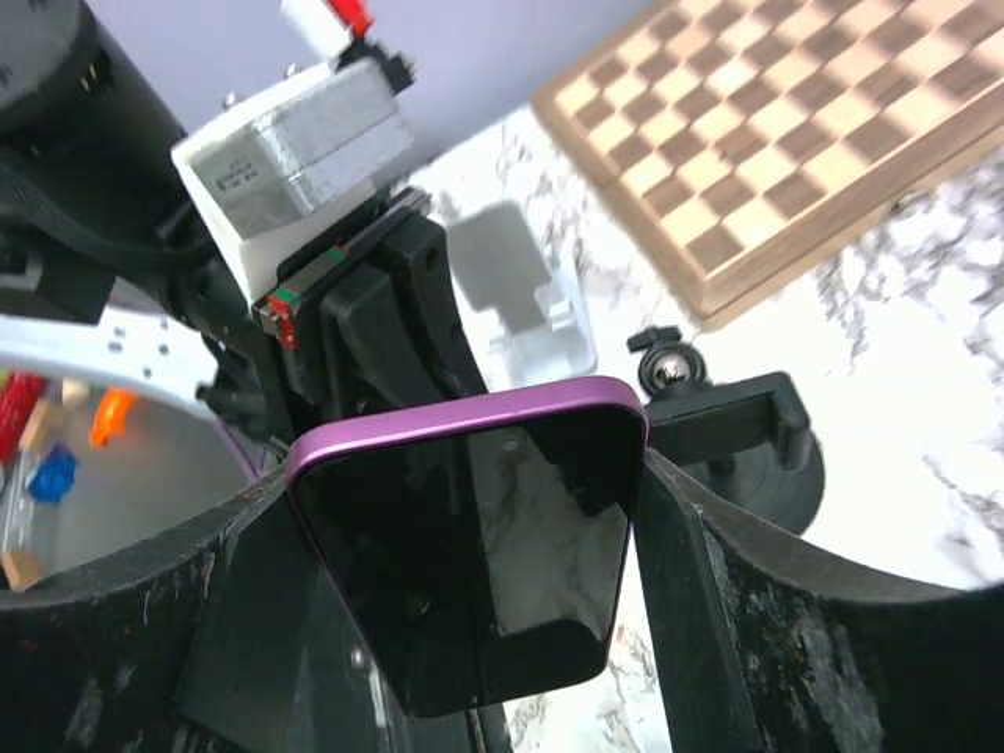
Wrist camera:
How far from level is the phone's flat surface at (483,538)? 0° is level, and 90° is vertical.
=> 68 degrees
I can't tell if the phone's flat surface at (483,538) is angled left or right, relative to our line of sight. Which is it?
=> right
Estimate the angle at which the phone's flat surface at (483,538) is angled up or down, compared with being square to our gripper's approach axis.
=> 14 degrees up
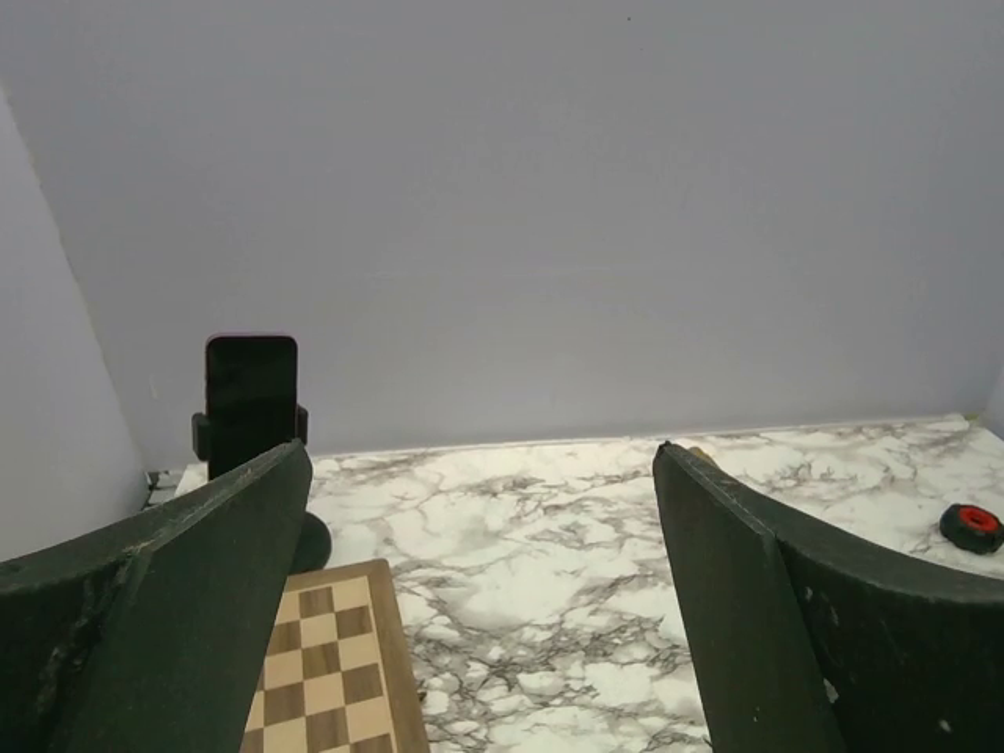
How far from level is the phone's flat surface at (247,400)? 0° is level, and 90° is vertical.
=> 78 degrees
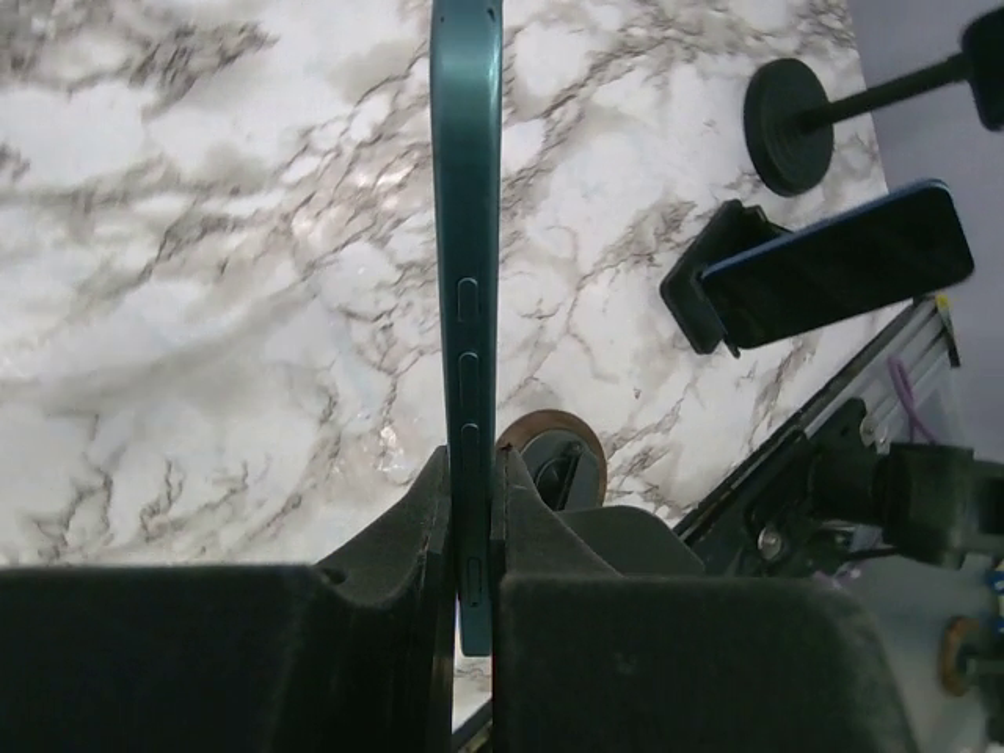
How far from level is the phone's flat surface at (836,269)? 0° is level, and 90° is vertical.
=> 66 degrees
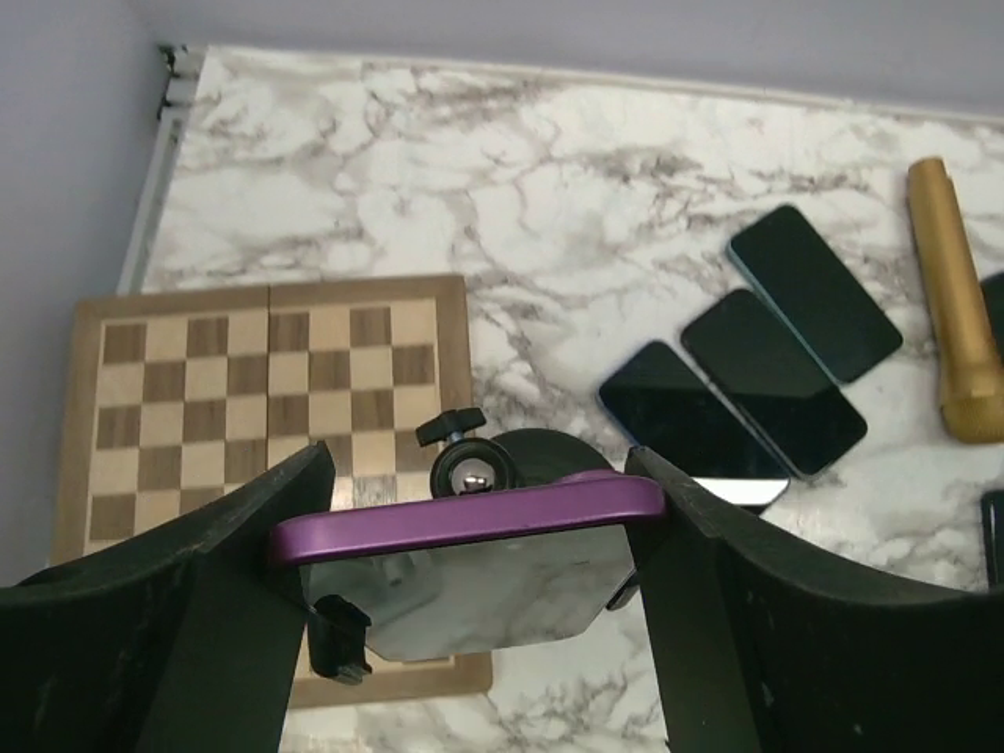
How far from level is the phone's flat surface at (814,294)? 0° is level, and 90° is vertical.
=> 1 degree
